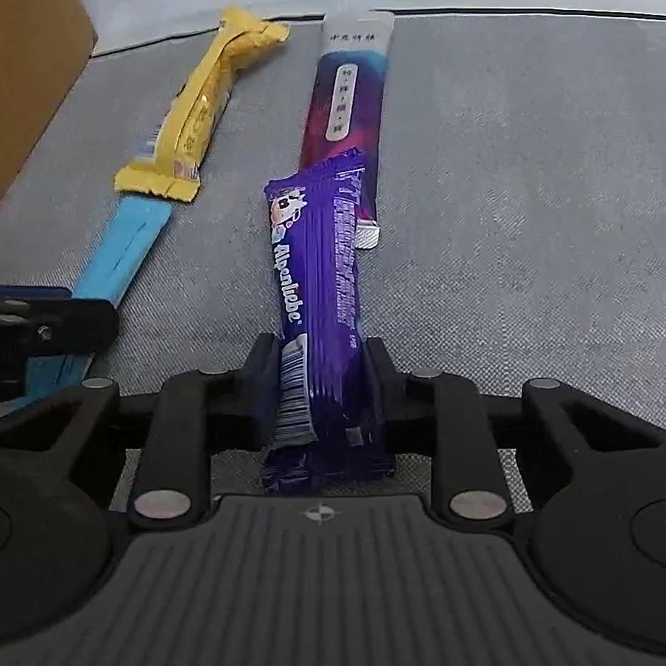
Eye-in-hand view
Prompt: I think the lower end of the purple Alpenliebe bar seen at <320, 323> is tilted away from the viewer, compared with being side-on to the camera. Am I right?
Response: no

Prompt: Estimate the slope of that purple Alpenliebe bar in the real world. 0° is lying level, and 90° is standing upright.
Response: 2 degrees

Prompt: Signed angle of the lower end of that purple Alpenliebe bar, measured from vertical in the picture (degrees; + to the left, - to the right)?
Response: -4

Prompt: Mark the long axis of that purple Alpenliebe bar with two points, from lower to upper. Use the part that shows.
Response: <332, 494> and <309, 151>

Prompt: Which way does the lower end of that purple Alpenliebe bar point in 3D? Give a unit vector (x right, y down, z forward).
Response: (0.07, 0.87, -0.48)

